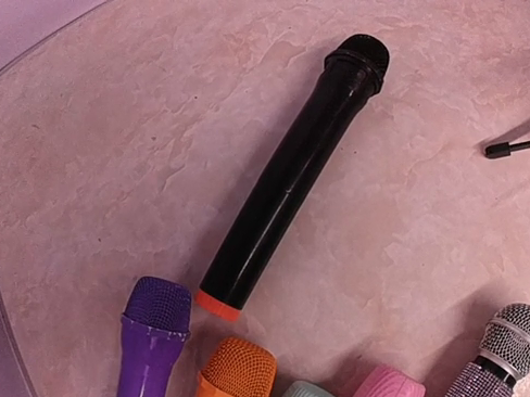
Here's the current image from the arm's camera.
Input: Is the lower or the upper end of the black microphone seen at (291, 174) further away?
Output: Upper
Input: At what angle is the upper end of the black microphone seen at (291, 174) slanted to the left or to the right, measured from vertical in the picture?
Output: Right by 30 degrees
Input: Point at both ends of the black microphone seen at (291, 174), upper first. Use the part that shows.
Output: (374, 37) and (215, 314)
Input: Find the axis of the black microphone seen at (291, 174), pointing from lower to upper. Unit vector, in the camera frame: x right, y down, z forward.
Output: (0.48, -0.86, 0.17)
